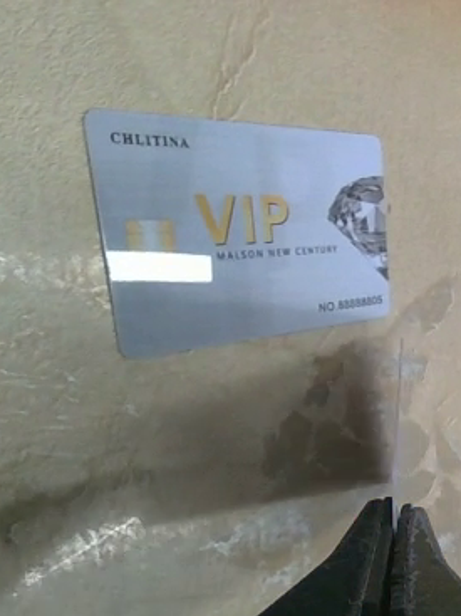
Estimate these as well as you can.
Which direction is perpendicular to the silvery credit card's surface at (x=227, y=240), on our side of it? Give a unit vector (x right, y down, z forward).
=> (0.50, 0.03, -0.87)
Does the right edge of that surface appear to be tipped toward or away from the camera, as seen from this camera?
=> away
